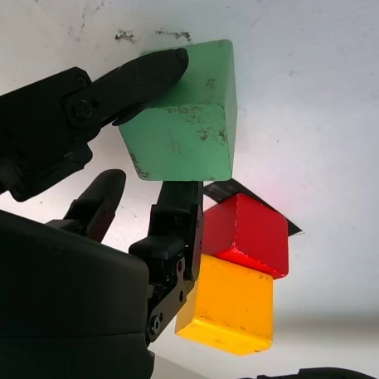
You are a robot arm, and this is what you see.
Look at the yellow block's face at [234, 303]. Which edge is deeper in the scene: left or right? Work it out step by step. Normal (right, down, forward): (0.29, -0.55, -0.78)
Result: the right edge
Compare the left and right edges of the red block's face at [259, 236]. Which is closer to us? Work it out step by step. Normal (right, down, forward): (0.55, -0.45, -0.71)
Result: the left edge
